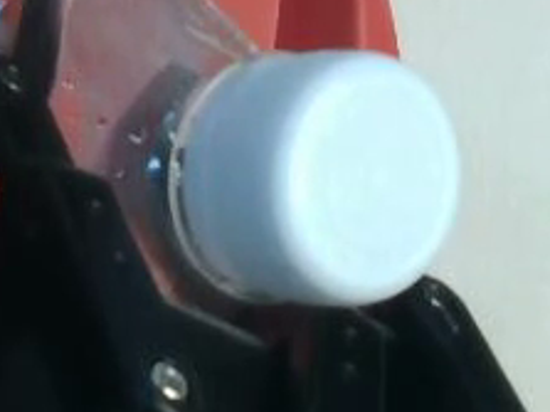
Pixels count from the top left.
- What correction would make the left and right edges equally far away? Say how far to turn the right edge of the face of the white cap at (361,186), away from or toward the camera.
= Turn it toward the camera by 36 degrees.
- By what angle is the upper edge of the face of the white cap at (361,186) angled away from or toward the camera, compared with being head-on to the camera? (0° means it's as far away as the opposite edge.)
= Away from the camera by 3 degrees.
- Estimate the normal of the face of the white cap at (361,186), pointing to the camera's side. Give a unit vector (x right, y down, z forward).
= (0.55, -0.03, -0.83)
